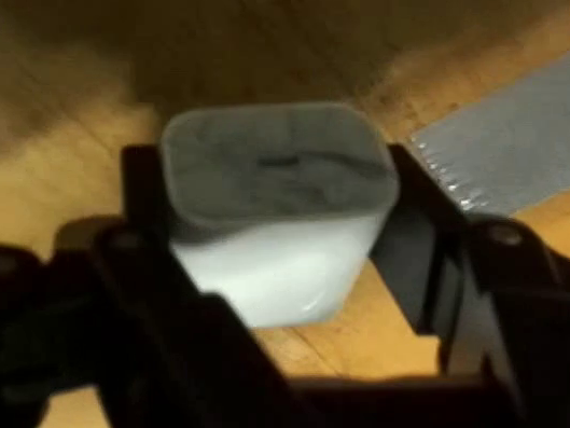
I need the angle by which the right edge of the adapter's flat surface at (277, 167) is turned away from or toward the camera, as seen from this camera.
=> Away from the camera by 8 degrees.
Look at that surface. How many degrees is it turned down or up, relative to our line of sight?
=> Up by 35 degrees.
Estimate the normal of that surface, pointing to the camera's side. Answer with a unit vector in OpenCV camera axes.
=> x=0.12, y=-0.52, z=-0.85
